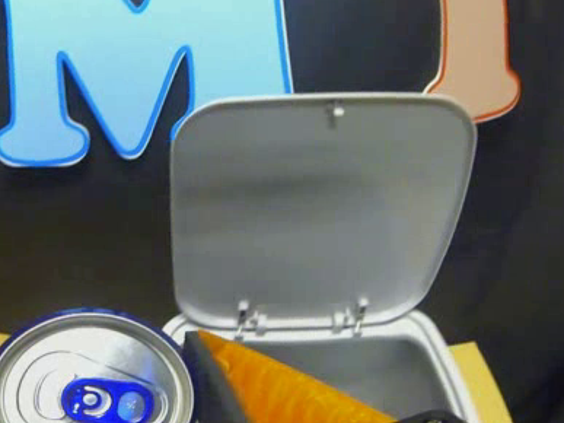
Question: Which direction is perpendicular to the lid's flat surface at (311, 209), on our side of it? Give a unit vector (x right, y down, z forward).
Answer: x=0.07, y=0.53, z=-0.84

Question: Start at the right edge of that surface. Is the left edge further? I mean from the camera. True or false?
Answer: False.

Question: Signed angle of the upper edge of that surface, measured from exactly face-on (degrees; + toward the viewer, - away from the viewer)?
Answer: 32

